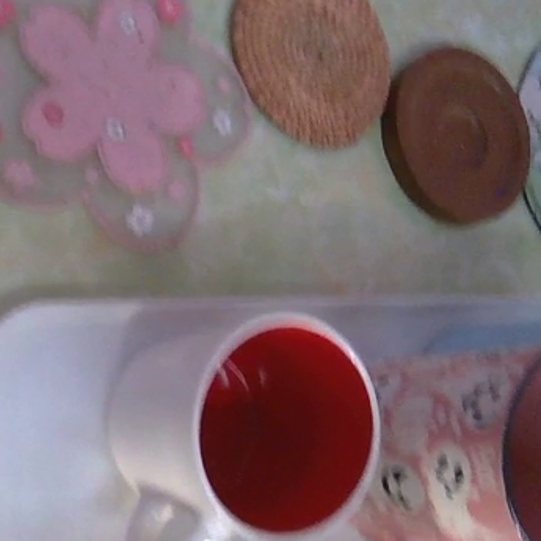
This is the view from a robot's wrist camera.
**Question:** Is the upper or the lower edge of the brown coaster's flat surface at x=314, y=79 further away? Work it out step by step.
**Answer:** Normal (right, down, forward): (0.60, -0.19, -0.77)
Result: The upper edge.

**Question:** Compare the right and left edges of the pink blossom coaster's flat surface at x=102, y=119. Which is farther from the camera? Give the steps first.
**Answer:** Normal (right, down, forward): (0.60, -0.19, -0.78)
Result: The right edge.

